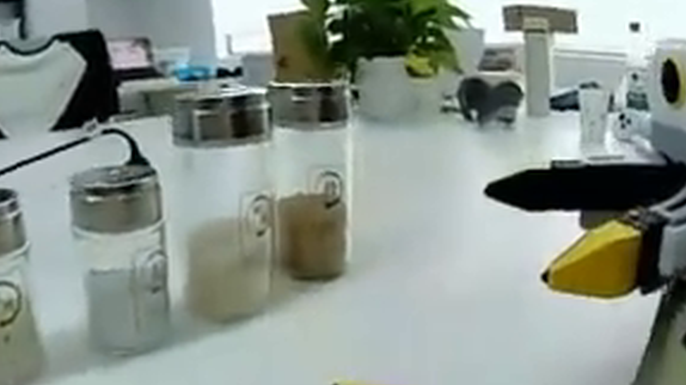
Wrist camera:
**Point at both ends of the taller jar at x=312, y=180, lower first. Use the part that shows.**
x=307, y=278 and x=310, y=83

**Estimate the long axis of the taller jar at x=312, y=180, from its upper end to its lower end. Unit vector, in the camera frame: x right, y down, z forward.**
[-0.03, 0.98, 0.22]

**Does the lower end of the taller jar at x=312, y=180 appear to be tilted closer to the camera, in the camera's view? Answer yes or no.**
No.

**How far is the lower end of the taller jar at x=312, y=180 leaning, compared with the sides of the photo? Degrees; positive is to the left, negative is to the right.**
1

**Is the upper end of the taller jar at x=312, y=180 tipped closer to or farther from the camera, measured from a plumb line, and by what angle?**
2 deg farther.

